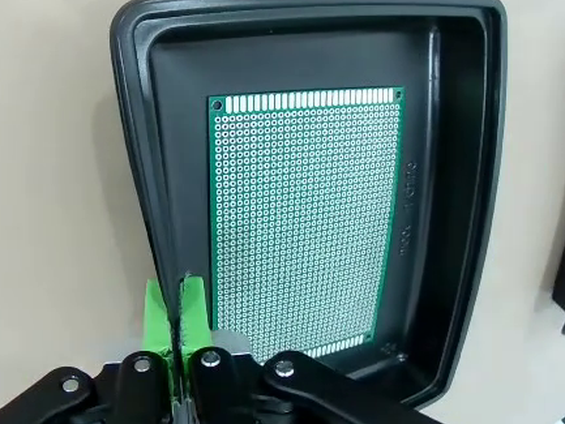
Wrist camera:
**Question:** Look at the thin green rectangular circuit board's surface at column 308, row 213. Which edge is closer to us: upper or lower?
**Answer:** the upper edge

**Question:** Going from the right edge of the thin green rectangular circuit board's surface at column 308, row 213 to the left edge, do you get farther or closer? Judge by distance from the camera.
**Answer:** closer

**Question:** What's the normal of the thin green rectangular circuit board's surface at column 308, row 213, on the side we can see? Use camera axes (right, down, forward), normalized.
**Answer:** [0.38, 0.39, -0.84]

